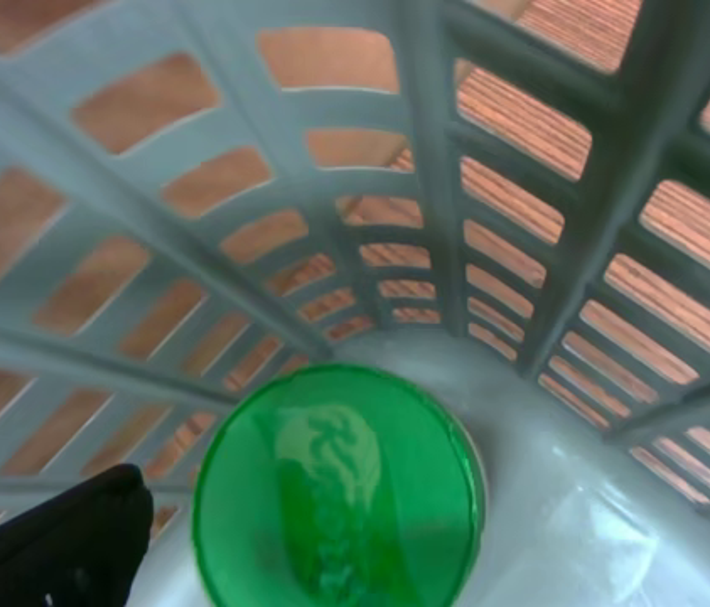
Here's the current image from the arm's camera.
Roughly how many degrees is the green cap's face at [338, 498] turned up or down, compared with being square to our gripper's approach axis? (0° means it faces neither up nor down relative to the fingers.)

42° up

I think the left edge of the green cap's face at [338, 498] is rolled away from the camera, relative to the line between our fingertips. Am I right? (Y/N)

Y

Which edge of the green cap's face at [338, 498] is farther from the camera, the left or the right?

left

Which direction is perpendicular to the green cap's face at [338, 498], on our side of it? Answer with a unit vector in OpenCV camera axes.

(-0.26, -0.27, -0.93)

